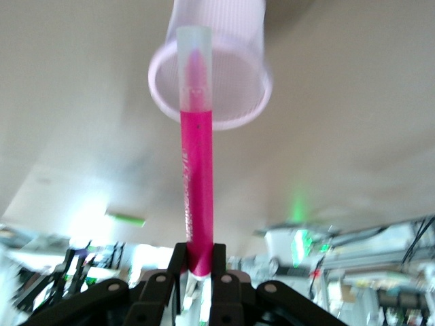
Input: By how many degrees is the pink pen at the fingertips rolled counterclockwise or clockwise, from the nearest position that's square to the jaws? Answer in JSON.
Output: {"direction": "none", "degrees": 0}
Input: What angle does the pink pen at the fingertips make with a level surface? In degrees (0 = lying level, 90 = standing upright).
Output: 42 degrees
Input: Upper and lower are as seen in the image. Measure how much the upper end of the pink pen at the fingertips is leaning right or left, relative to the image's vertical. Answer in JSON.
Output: {"direction": "left", "degrees": 2}
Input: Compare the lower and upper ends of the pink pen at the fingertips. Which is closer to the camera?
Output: upper
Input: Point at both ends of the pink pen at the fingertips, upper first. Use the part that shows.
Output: (192,26) and (201,278)
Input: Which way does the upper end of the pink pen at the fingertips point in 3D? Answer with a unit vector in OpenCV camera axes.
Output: (-0.01, -0.94, -0.33)
